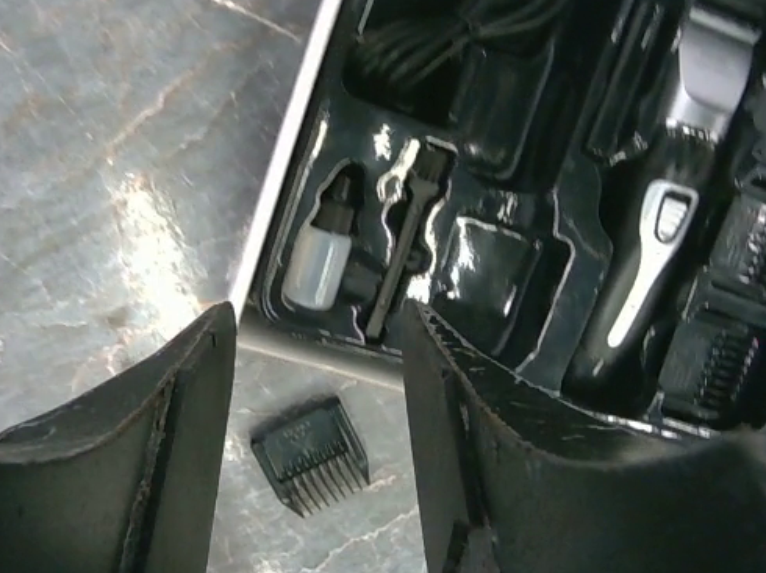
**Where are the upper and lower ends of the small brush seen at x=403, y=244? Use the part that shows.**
x=435, y=147 and x=371, y=340

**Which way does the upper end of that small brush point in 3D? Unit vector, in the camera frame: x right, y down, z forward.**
[0.31, -0.94, -0.14]

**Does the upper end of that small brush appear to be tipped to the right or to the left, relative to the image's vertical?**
right

